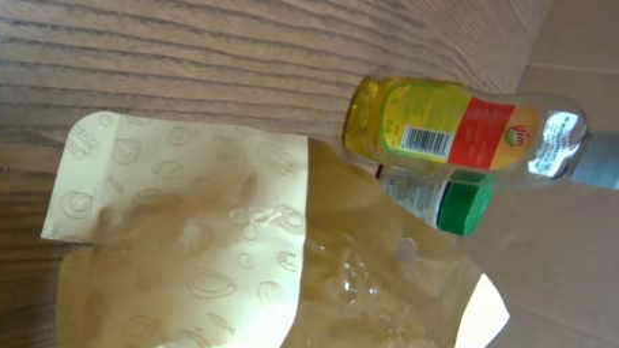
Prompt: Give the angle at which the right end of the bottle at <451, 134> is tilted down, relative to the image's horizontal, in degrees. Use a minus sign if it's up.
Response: 9

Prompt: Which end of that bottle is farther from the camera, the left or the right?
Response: left

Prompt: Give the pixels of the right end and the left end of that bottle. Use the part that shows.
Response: <578, 155> and <347, 116>

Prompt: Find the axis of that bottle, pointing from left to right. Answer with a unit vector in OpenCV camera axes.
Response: [0.85, 0.25, -0.46]

